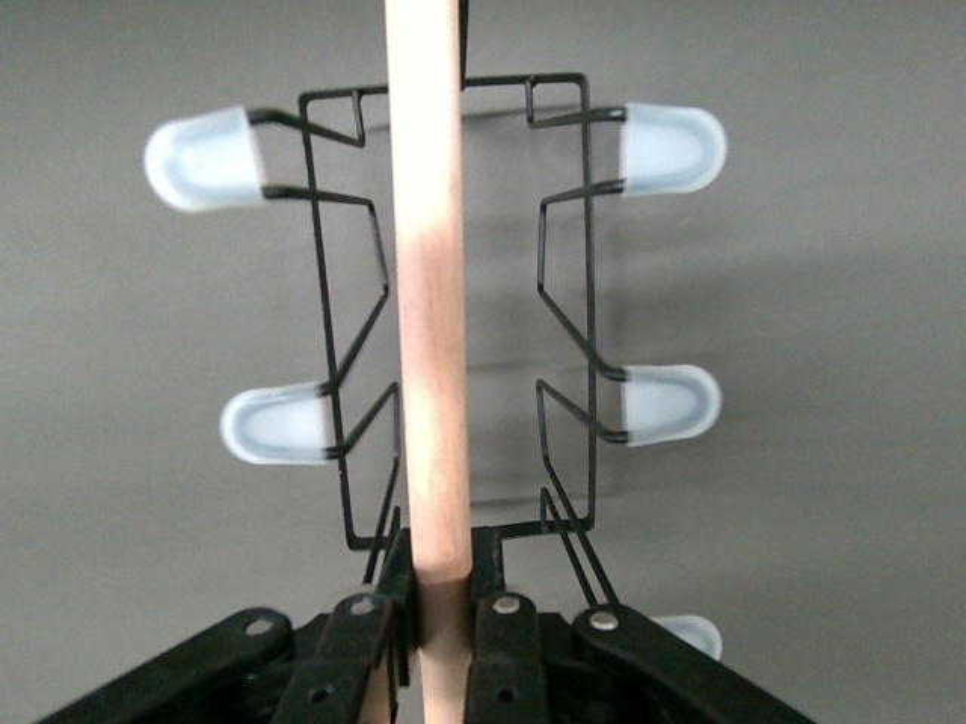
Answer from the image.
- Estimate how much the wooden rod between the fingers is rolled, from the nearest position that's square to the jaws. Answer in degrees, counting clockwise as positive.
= 0
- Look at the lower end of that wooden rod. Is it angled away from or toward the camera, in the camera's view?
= Away.
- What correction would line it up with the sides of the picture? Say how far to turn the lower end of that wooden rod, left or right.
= Turn it 2 deg left.
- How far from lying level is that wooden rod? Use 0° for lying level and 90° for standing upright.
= 1 deg.
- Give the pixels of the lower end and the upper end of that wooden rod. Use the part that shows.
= [449, 723] and [423, 0]
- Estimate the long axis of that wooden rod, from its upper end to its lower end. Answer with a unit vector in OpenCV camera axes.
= (0.02, 0.97, 0.22)
